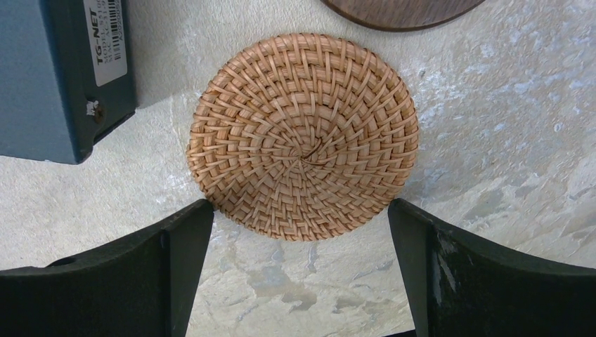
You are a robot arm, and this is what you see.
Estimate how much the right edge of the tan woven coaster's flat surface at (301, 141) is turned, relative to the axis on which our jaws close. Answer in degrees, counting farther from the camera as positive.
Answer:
0
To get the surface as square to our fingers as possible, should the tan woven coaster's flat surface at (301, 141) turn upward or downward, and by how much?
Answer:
turn it 23° downward
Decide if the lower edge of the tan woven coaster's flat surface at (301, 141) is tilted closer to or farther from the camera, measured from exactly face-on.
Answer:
farther from the camera
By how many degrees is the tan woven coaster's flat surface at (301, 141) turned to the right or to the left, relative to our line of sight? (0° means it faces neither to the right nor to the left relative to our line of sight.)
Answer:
1° to the left
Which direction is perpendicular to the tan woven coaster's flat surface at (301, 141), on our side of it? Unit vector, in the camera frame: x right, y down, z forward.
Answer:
[-0.02, 0.46, -0.89]
